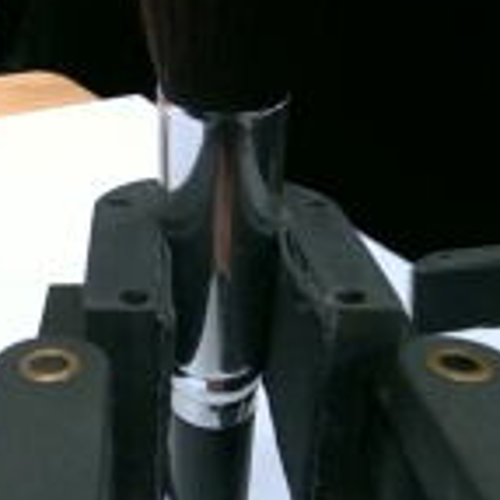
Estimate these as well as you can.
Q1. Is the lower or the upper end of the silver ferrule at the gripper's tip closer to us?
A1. Upper

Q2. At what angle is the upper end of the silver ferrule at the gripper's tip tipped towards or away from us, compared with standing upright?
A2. 0°

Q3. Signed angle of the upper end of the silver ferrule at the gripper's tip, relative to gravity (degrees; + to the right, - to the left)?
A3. -15

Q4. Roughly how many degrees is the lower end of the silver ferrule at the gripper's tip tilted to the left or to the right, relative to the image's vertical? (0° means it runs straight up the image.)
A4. Left by 3°

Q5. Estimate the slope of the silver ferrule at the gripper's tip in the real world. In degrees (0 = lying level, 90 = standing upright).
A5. 75°

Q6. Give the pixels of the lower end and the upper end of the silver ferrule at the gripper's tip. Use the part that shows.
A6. 215,427 and 233,98

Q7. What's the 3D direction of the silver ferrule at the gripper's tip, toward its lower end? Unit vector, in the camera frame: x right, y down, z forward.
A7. [-0.06, 0.88, 0.47]

